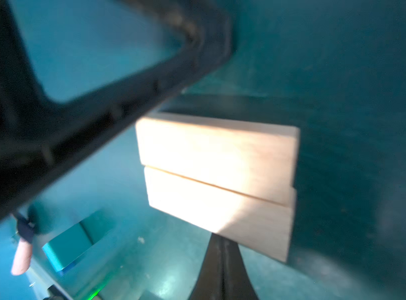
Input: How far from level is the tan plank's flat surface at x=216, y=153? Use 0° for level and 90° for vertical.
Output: 2°
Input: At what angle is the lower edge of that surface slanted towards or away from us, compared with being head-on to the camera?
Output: away from us by 21°
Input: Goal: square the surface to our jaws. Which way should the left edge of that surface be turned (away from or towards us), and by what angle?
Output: turn it towards us by 25°
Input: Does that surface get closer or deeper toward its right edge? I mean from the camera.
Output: closer
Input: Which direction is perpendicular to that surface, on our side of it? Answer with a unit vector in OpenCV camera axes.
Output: x=-0.49, y=0.31, z=-0.81
